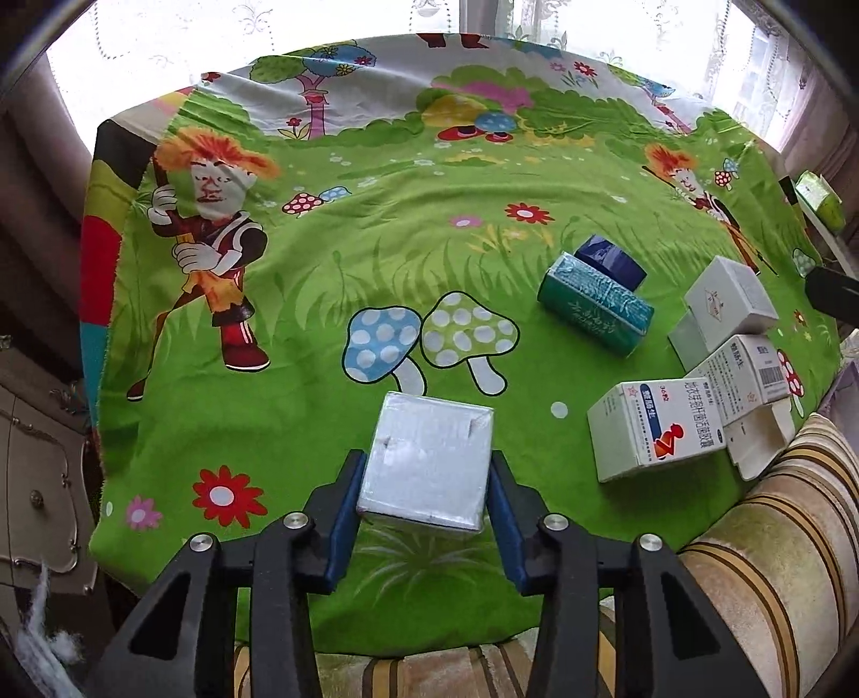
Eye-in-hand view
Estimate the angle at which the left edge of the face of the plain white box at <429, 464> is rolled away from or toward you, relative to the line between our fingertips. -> 1 degree toward
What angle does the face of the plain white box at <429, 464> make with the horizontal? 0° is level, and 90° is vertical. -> 9 degrees
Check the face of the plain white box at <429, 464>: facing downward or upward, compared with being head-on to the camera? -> Up
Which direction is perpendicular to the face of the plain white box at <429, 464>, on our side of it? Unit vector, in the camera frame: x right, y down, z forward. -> (0.04, -0.63, -0.77)
